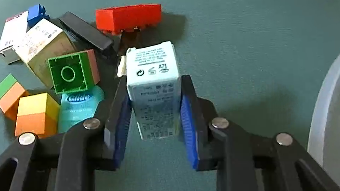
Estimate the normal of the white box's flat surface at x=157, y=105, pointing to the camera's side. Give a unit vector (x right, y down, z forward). [0.12, 0.76, -0.64]
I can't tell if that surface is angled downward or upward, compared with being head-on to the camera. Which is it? Down.
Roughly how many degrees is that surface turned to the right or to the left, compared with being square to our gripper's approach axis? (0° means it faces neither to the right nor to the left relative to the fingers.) 4° right.
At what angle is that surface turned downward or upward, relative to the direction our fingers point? 17° down.
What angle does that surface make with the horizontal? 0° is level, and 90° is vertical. 81°.
